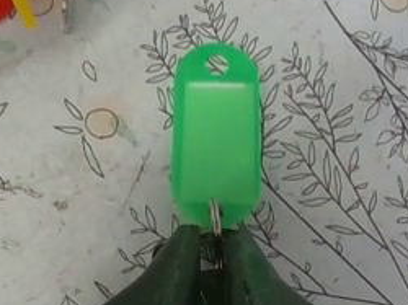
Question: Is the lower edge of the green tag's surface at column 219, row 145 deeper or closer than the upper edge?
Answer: closer

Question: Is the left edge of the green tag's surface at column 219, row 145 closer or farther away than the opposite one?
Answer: closer

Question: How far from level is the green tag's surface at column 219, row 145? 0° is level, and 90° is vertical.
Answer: 6 degrees

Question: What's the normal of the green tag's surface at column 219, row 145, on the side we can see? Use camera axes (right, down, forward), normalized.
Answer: (0.11, -0.17, -0.98)

